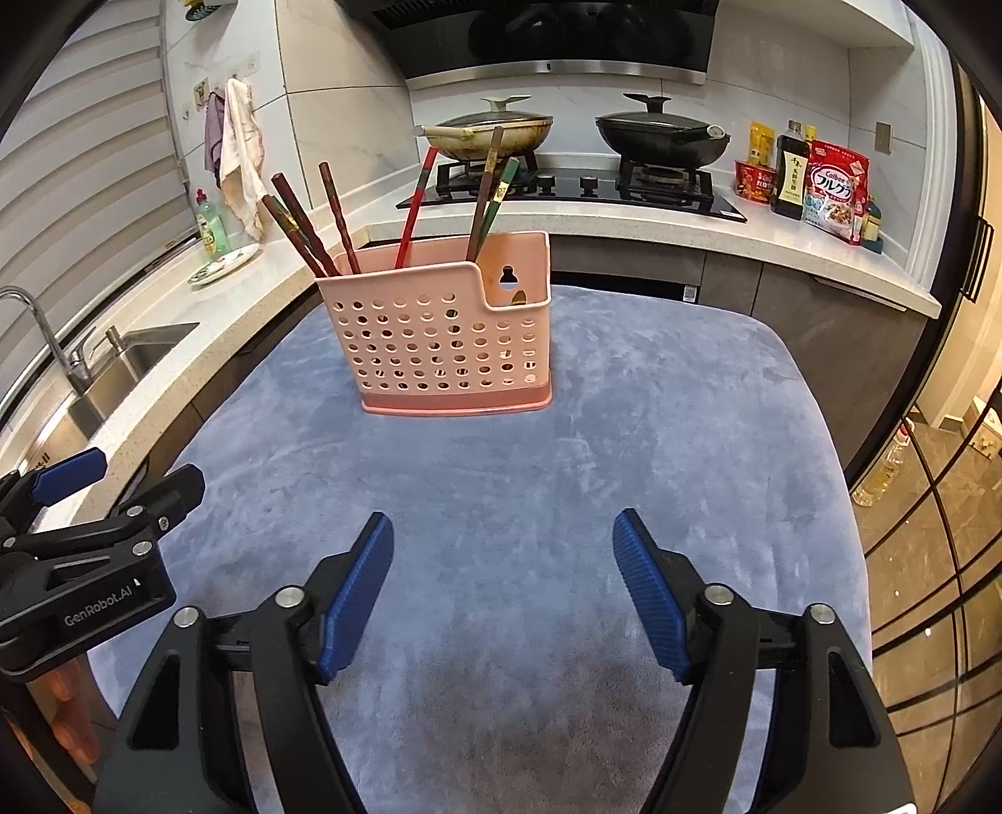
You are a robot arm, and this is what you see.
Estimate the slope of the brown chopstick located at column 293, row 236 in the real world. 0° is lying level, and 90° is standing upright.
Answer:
71°
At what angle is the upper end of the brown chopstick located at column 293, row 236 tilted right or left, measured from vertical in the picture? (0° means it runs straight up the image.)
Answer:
35° left
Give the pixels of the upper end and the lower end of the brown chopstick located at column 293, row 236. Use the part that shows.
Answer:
column 265, row 194 and column 323, row 279
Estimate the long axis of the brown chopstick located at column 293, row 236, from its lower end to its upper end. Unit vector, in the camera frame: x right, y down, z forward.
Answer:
x=-0.40, y=-0.66, z=-0.64
